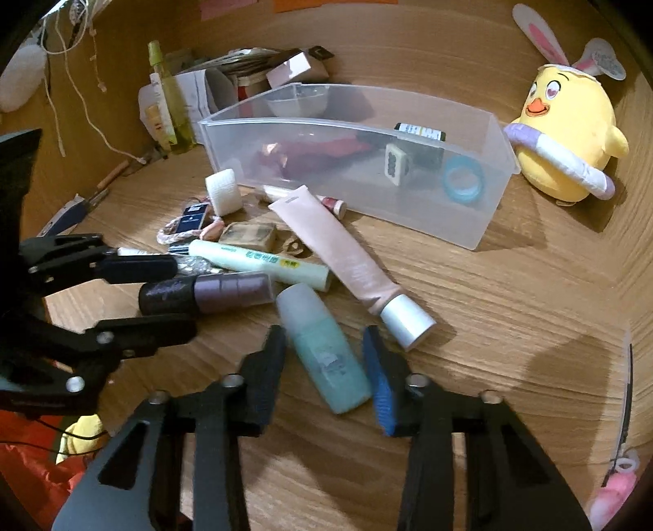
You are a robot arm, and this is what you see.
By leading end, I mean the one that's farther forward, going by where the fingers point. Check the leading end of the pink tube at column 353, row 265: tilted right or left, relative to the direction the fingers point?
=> Left.
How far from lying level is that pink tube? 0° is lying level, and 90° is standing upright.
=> 0°.
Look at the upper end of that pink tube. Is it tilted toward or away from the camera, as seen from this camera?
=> Away.
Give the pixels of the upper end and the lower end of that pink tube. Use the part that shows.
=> column 283, row 191 and column 421, row 340
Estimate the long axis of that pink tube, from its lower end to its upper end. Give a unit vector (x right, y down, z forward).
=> [-0.52, -0.62, 0.58]
